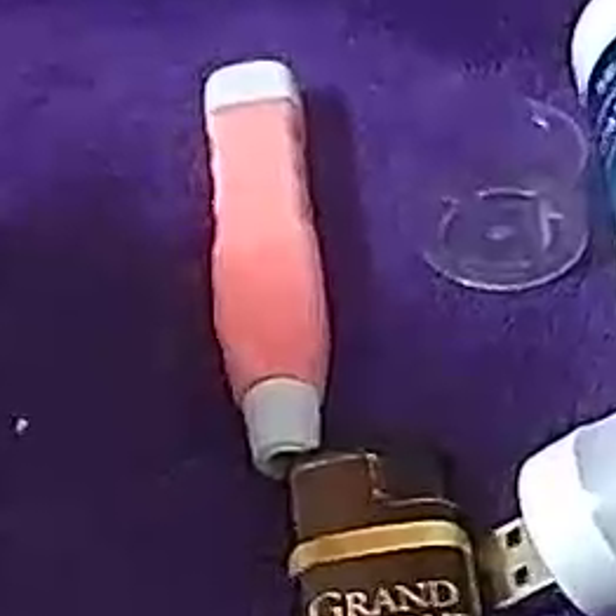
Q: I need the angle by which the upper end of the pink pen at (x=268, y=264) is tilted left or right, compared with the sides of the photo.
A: 6° left.
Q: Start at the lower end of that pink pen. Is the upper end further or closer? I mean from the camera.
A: Further.
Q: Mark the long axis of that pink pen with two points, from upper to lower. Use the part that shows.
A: (x=249, y=61) and (x=288, y=466)
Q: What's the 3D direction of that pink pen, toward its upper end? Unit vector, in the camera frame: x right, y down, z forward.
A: [-0.09, -0.72, 0.69]
